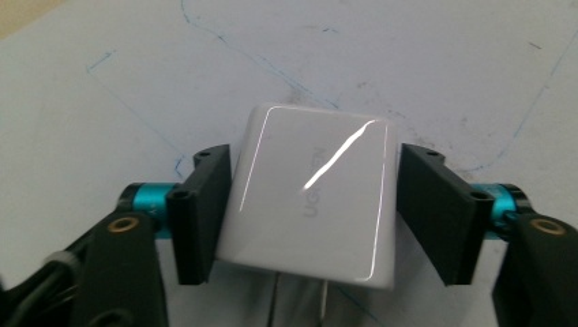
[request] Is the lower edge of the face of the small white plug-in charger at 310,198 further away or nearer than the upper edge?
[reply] Nearer.
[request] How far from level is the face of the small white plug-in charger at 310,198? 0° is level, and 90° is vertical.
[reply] 4 degrees.
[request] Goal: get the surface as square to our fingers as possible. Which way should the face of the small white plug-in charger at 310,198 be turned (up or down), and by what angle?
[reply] Turn it 38 degrees down.
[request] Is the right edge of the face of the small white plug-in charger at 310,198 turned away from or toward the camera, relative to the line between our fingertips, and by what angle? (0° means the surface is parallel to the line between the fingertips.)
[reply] 2 degrees toward.
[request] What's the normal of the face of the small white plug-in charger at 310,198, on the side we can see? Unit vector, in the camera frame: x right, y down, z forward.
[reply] x=-0.04, y=-0.36, z=-0.93
